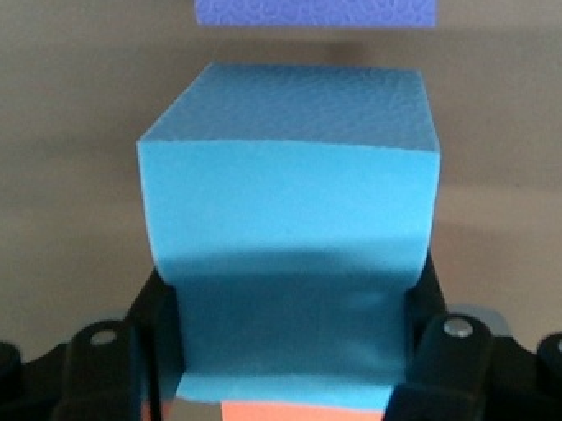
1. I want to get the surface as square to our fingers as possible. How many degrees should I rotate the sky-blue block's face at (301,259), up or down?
Turn it 7 degrees up
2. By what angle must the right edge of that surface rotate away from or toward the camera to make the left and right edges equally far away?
Turn it 7 degrees away from the camera
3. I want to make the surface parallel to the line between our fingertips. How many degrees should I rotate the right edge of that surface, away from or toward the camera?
Turn it 3 degrees away from the camera
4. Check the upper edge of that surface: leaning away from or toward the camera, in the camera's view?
Toward
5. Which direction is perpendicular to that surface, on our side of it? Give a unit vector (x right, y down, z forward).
x=-0.13, y=0.47, z=-0.87
